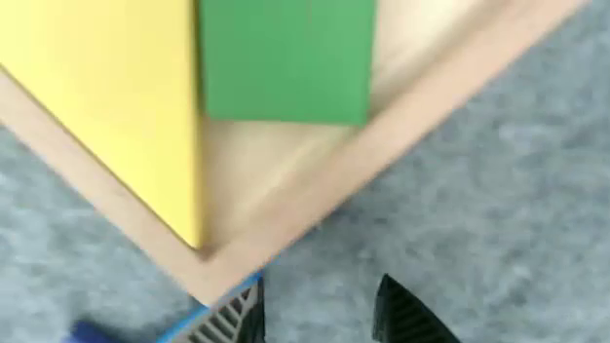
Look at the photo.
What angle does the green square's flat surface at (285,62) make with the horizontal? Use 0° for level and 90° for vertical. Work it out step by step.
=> Normal (right, down, forward): (-0.02, 0.25, -0.97)
Up: (-0.02, 0.24, -0.97)
Result: 1°
